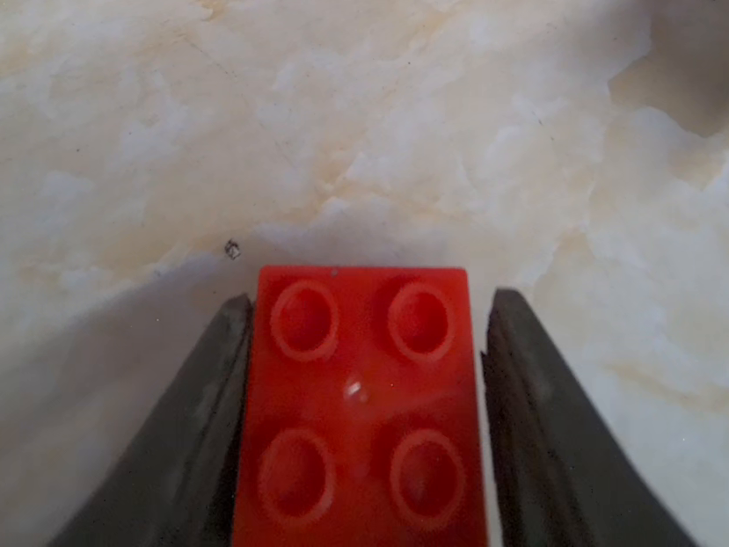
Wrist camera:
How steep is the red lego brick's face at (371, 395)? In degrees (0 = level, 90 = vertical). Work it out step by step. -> Normal (right, down, forward): (0.03, -0.25, -0.97)
Up: (0.04, -0.21, -0.98)
Result: 2 deg.
